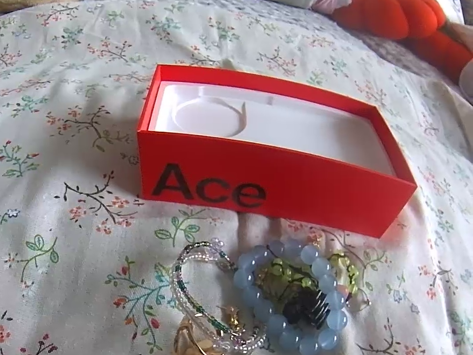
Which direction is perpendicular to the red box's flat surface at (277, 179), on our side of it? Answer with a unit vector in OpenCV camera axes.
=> (-0.01, 0.69, -0.73)
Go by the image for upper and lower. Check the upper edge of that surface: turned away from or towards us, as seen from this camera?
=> towards
